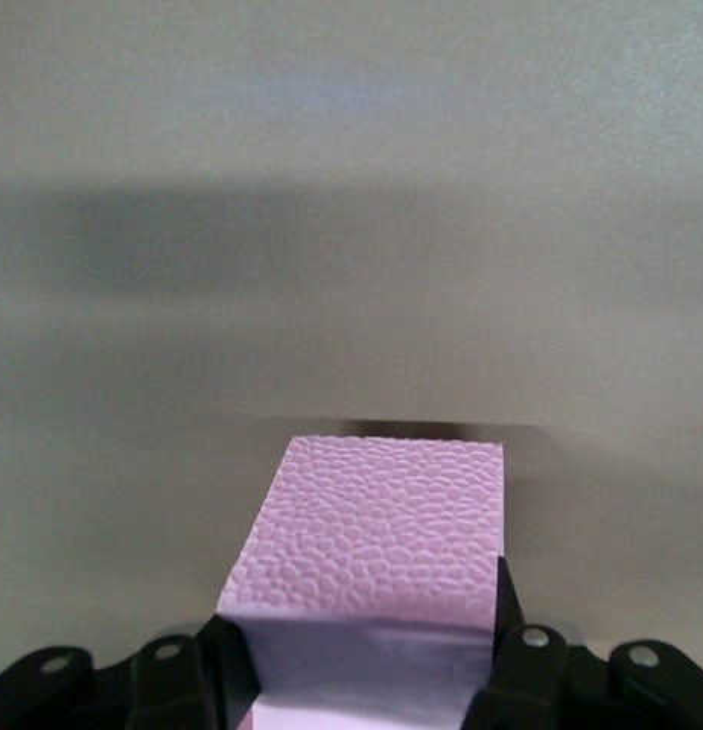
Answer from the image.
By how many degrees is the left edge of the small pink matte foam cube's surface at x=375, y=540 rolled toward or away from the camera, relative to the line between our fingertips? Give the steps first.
Normal (right, down, forward): (-0.08, -0.84, -0.53)
Line between the fingertips: (0.99, -0.01, -0.11)
Result: away by 1 degree
